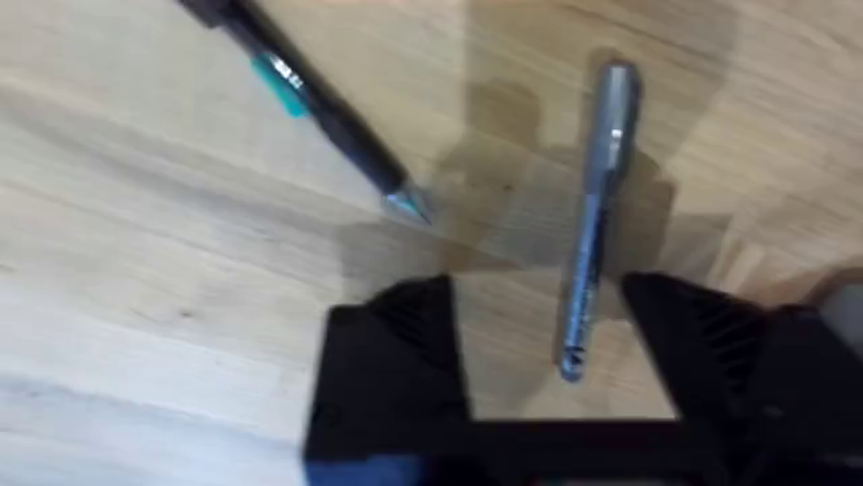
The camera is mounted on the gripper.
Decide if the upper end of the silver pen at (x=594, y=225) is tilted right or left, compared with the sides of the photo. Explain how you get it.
Ends: upper (x=622, y=61); lower (x=567, y=380)
Result: right
